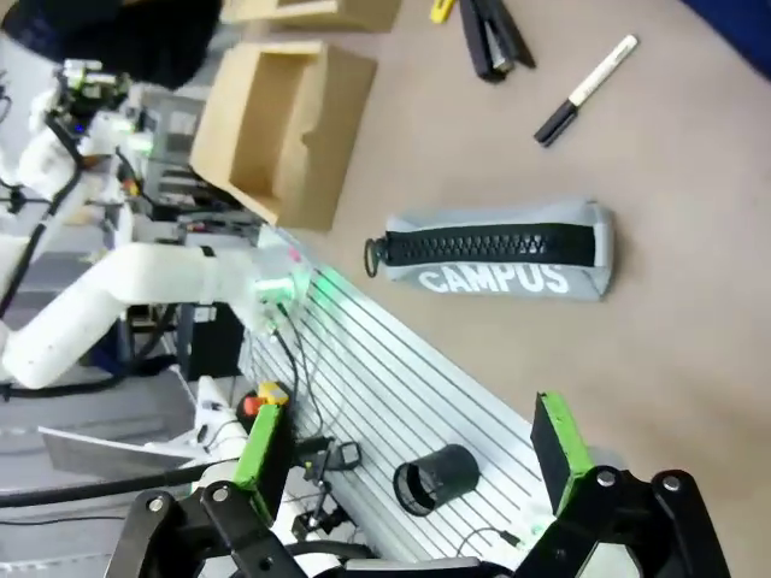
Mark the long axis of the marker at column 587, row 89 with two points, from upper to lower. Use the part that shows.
column 634, row 36 and column 539, row 142
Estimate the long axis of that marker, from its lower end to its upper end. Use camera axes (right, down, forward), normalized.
[0.54, -0.62, -0.57]
